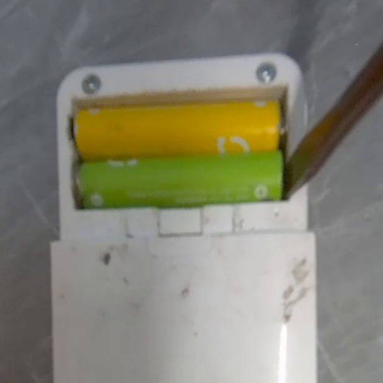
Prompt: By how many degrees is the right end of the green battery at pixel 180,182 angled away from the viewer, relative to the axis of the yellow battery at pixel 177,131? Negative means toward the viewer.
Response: -3

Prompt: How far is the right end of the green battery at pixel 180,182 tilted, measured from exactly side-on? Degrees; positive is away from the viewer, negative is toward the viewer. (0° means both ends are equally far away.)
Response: -9

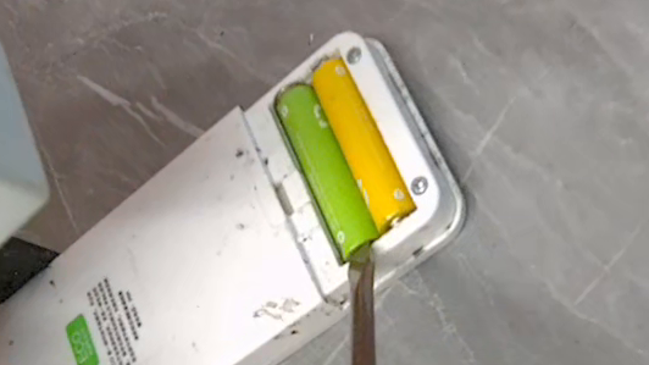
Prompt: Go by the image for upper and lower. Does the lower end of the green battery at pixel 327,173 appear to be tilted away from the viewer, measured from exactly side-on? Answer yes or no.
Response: no

